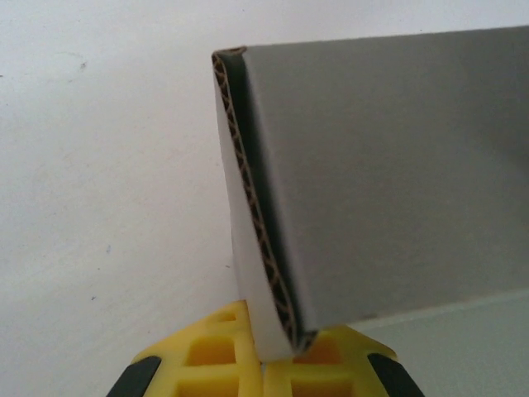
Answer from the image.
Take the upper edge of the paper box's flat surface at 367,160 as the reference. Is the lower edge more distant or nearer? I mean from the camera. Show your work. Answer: Normal (right, down, forward): (0.09, -0.35, -0.93)
Result: nearer
